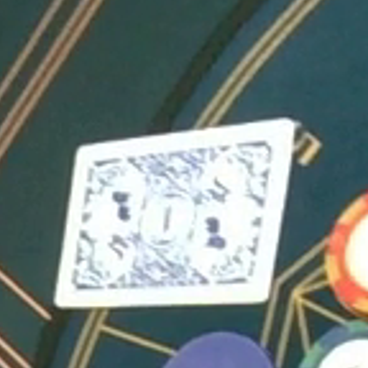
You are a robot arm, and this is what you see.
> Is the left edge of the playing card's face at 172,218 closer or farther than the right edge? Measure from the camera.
Farther.
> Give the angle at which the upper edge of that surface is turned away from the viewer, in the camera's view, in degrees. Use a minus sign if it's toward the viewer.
22
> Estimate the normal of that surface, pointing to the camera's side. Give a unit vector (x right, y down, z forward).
[-0.46, -0.35, -0.82]
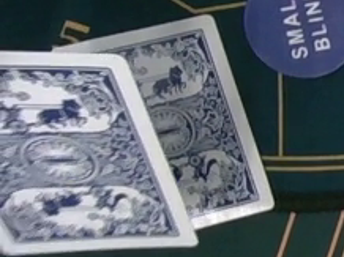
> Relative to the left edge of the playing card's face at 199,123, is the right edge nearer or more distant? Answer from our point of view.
Nearer.
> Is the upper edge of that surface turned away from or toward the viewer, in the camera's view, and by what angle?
7 degrees toward.
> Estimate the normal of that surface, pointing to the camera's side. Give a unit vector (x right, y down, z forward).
[-0.46, 0.11, -0.88]
